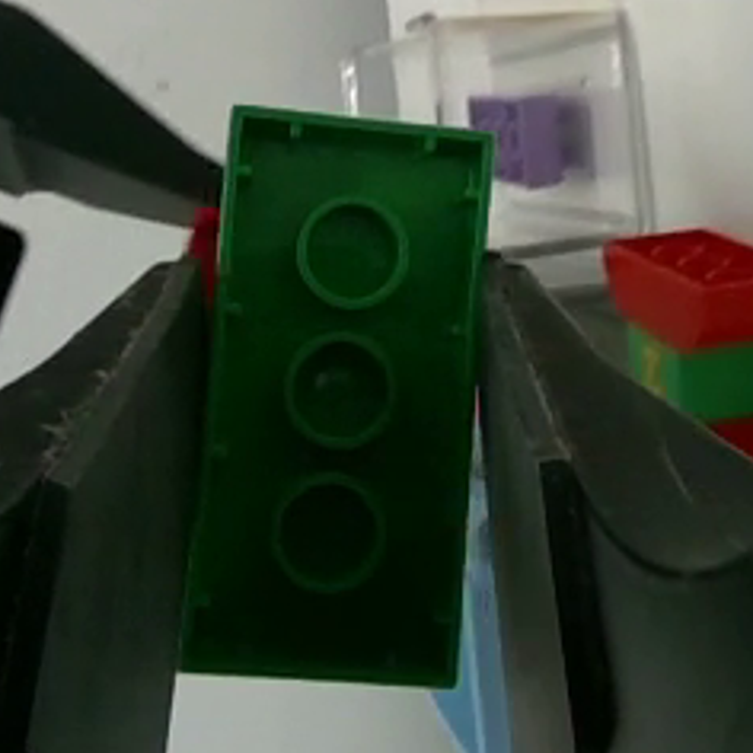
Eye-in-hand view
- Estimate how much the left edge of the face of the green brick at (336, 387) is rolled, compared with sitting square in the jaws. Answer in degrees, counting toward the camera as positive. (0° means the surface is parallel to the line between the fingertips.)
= 6
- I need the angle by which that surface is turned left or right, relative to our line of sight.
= Right by 4°
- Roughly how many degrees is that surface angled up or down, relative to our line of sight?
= Down by 1°
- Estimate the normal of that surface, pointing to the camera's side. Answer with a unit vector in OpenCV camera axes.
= [0.09, 0.01, -1.00]
